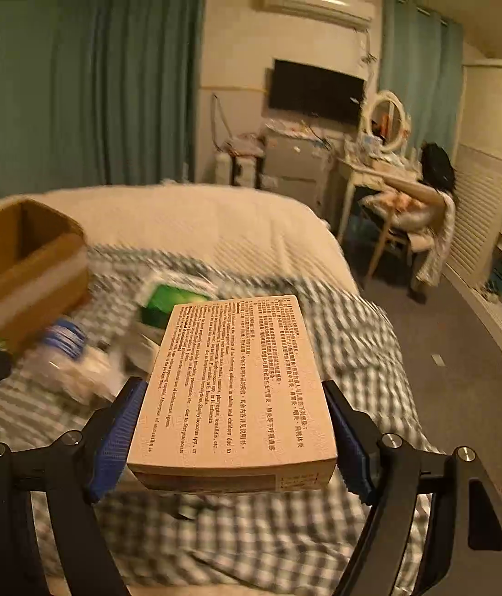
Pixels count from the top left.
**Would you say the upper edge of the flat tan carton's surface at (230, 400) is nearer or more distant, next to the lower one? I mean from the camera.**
More distant

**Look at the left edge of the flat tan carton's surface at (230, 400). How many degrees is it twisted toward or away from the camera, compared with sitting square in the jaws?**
6 deg away

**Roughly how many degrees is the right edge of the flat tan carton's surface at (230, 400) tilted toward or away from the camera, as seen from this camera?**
7 deg toward

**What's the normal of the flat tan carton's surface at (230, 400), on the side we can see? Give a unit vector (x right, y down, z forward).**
(-0.06, -0.83, -0.56)

